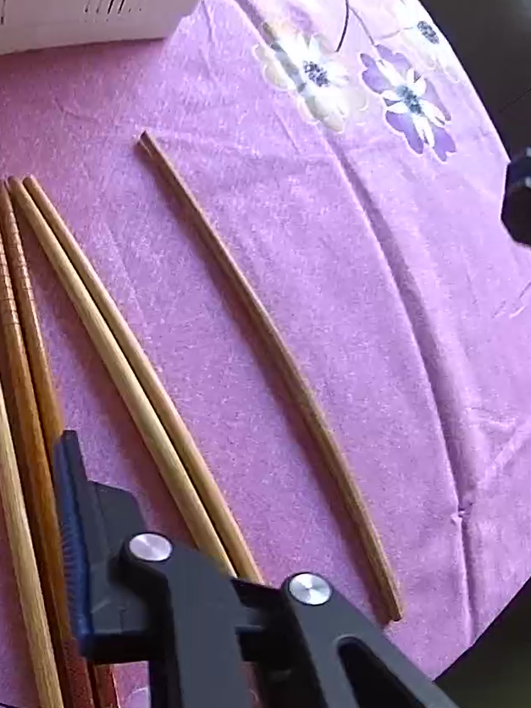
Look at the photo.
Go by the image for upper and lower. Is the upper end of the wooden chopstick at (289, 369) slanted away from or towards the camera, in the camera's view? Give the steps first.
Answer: Ends: upper (140, 135); lower (398, 620)
Axis, lower to upper (right, down, forward): [-0.50, -0.85, -0.17]
Result: Towards the camera
